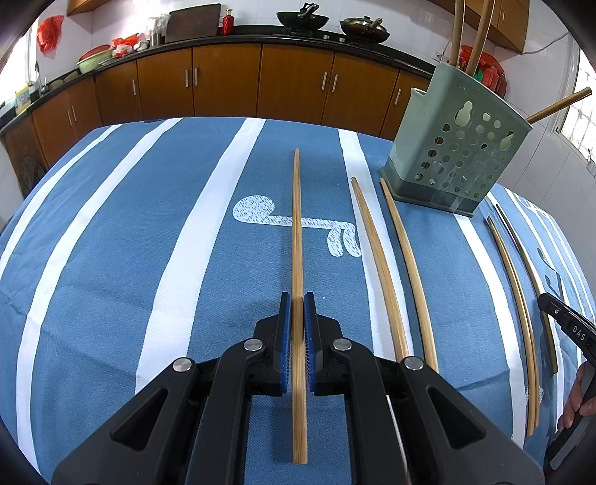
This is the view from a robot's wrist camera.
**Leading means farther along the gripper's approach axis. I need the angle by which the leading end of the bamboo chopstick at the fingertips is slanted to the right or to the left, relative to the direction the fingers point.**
1° left.

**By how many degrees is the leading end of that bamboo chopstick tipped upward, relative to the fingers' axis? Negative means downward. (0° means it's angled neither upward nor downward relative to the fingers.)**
35

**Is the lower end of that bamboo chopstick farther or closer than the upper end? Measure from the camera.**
Closer.

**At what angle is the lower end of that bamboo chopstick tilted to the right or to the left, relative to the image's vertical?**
1° right.

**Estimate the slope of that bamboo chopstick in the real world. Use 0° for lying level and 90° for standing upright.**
1°.

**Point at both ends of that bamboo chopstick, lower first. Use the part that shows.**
(300, 464) and (295, 148)

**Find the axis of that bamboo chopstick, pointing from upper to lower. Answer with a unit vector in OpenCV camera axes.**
x=0.01, y=0.77, z=-0.64

